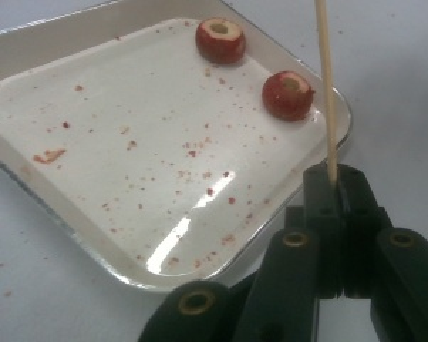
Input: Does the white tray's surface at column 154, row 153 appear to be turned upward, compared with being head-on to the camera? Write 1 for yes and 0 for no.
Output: 1
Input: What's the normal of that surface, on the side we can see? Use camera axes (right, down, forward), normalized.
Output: (0.07, -0.50, -0.86)
